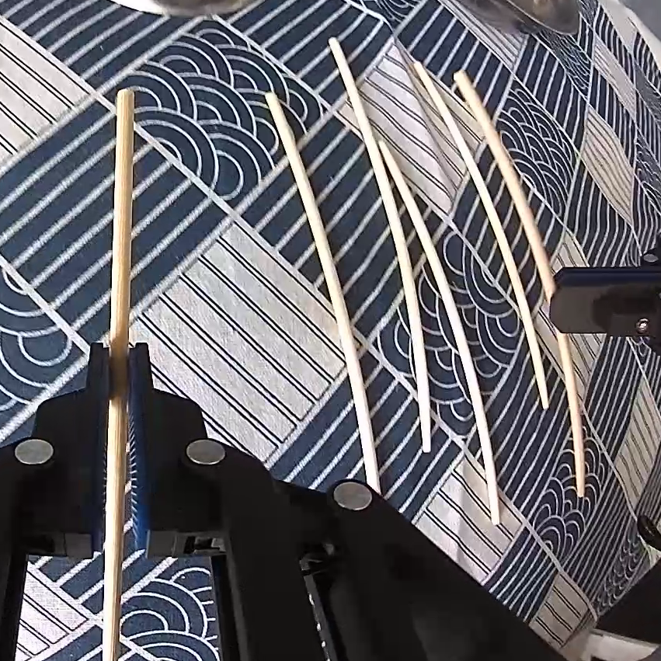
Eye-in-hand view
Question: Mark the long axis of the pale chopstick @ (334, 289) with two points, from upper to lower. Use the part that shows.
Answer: (269, 92) and (374, 492)

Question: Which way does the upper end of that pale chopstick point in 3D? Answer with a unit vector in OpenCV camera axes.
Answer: x=-0.26, y=-0.97, z=-0.04

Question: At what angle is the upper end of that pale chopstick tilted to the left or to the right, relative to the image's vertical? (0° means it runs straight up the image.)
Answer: Left by 15 degrees

